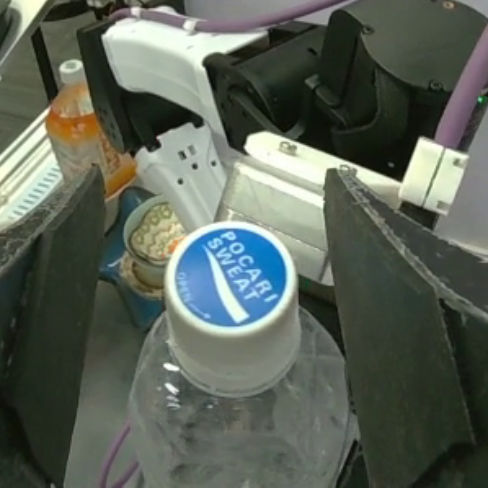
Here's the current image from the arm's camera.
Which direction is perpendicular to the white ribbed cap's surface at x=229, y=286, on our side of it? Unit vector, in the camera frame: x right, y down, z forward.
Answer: [-0.01, -0.52, -0.85]
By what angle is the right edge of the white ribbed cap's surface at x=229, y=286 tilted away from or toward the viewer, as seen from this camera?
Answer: 2 degrees toward the viewer
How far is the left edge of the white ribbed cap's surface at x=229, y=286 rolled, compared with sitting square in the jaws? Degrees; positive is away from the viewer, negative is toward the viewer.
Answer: 2
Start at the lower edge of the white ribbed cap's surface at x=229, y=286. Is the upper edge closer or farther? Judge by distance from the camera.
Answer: farther
